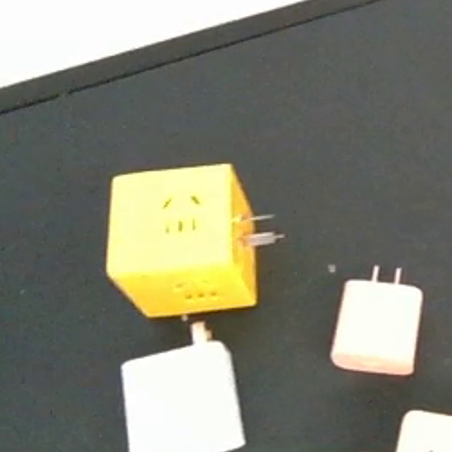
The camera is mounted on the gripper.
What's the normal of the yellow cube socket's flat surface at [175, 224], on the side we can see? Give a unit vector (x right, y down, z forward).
(-0.23, -0.44, -0.87)
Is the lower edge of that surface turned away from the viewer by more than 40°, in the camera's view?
no
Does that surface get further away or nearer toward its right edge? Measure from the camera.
nearer
